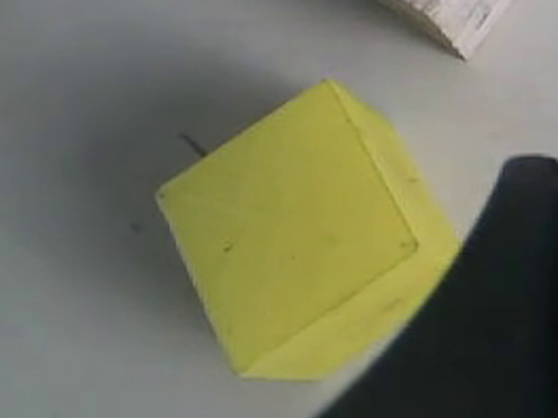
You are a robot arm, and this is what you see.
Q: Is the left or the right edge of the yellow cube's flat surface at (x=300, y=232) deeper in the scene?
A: The left edge
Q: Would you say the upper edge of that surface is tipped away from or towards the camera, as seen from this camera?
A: Away from the camera
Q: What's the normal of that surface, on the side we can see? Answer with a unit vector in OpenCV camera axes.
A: [-0.40, -0.18, -0.90]
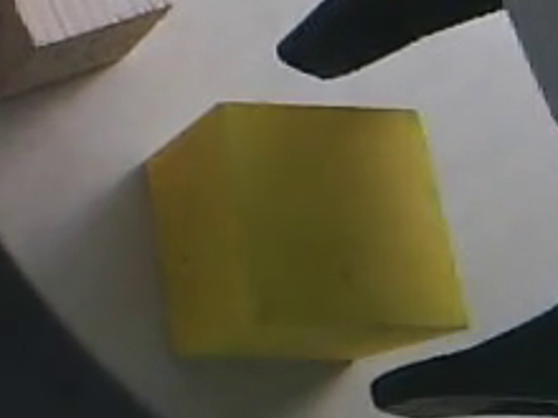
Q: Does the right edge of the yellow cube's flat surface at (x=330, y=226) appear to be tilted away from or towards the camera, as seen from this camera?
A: Away from the camera
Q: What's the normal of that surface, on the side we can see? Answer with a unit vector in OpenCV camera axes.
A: [0.41, -0.25, -0.88]
